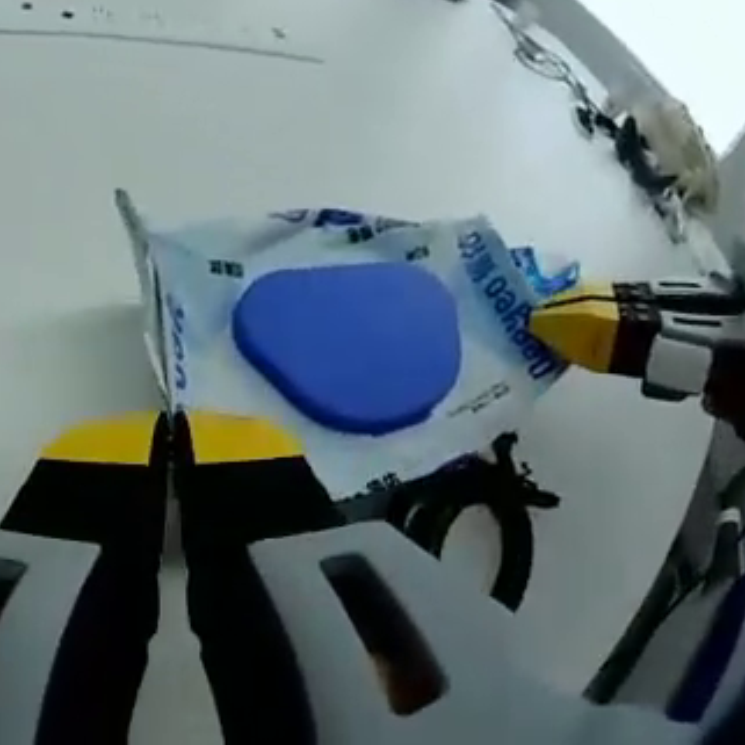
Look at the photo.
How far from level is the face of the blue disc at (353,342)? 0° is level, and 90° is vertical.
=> 3 deg
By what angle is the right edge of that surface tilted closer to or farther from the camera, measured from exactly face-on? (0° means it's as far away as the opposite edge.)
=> farther from the camera by 34 deg
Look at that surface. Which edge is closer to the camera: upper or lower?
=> the lower edge
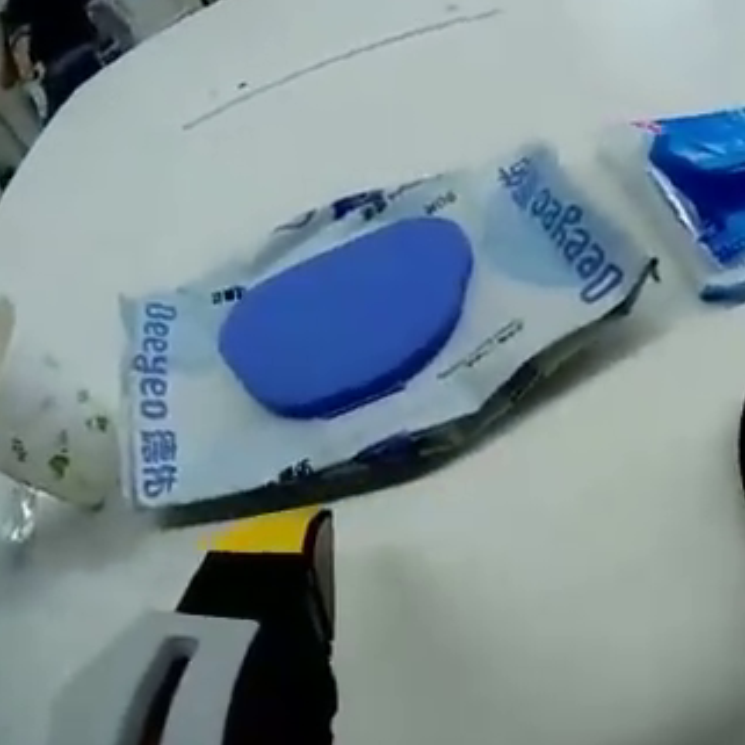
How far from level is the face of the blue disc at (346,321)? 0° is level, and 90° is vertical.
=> 1 deg
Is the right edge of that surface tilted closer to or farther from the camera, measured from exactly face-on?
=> closer to the camera
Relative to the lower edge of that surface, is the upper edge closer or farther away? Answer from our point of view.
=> farther away
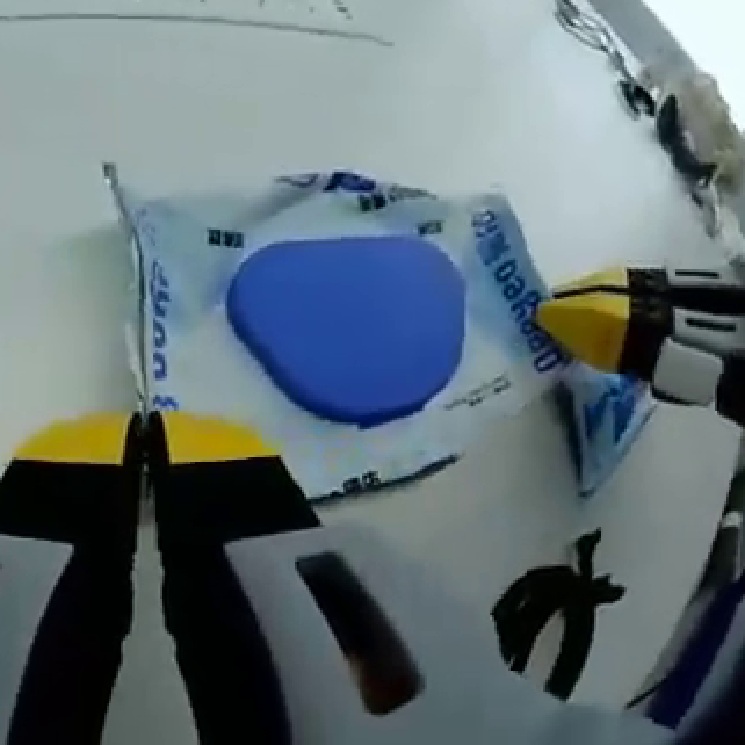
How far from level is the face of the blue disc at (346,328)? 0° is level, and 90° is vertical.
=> 1 deg
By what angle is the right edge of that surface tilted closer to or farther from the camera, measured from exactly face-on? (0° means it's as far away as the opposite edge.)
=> farther from the camera by 35 deg
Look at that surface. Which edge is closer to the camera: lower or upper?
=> the lower edge
